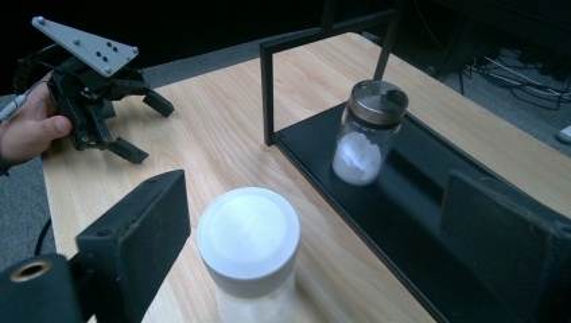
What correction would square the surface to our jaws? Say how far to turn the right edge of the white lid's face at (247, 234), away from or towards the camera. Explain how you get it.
Normal (right, down, forward): [0.00, -0.61, -0.80]
Line between the fingertips: [1.00, 0.01, 0.01]
Result: turn it away from the camera by 1°
